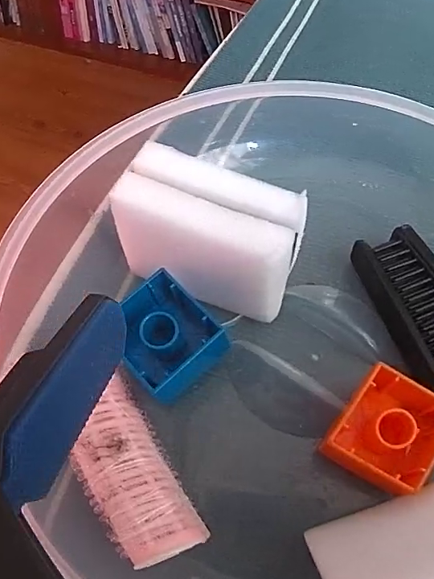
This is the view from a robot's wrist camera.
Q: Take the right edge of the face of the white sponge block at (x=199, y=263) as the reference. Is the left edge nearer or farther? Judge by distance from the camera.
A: farther
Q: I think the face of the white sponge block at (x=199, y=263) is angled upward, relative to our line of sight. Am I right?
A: nope
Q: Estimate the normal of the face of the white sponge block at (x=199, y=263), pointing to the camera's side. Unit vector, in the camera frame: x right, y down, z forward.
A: x=-0.37, y=0.78, z=-0.50
